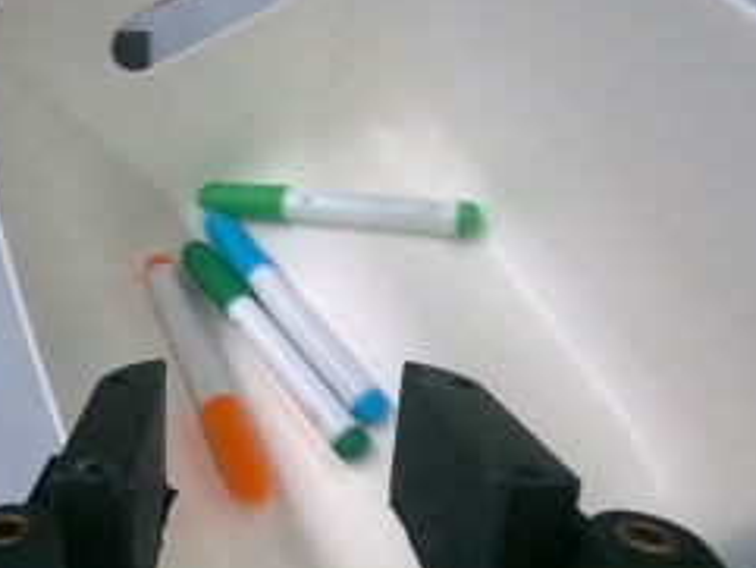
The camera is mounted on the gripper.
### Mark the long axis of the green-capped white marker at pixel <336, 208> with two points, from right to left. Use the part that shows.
<482, 221> and <198, 197>

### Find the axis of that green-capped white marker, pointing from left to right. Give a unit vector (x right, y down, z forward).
[0.98, 0.13, -0.12]

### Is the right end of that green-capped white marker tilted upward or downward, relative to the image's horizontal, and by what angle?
5° down

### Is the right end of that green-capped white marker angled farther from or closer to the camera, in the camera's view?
closer

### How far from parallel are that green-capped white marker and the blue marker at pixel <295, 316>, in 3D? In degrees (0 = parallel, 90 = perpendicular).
42°

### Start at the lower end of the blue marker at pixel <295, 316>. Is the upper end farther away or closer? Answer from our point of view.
farther away

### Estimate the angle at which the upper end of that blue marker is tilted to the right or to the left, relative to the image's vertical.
40° left

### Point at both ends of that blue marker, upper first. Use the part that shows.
<209, 213> and <381, 419>

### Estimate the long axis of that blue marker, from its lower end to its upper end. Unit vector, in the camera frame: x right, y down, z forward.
[-0.62, -0.65, 0.44]

